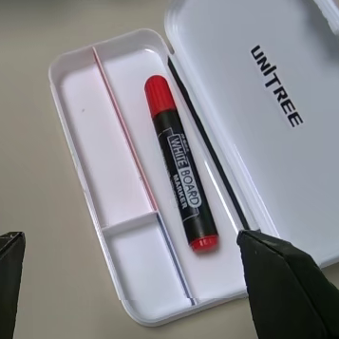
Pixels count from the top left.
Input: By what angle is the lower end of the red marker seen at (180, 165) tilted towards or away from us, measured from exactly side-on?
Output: 26° towards.
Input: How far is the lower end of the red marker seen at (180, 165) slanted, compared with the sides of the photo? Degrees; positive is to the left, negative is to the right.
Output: -17
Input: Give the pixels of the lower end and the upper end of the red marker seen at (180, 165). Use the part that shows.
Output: (207, 251) and (152, 76)
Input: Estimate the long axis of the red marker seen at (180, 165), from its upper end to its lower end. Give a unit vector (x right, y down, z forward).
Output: (0.27, 0.87, -0.41)
